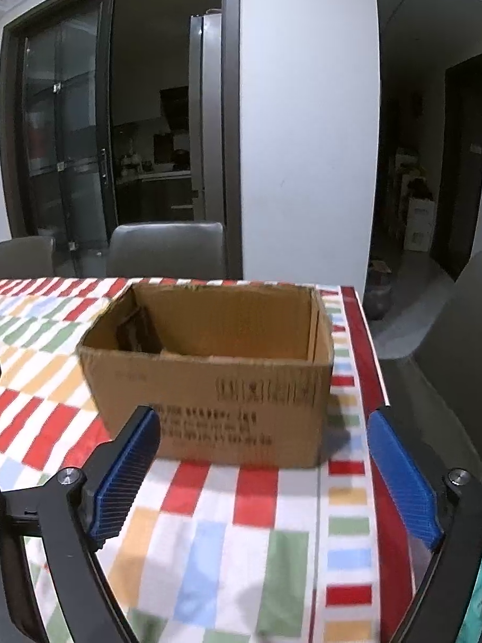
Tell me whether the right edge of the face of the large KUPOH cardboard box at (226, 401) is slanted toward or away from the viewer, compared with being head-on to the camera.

Toward

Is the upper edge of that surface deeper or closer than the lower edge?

Closer

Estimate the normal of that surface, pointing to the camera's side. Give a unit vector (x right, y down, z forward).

x=-0.13, y=0.52, z=-0.85

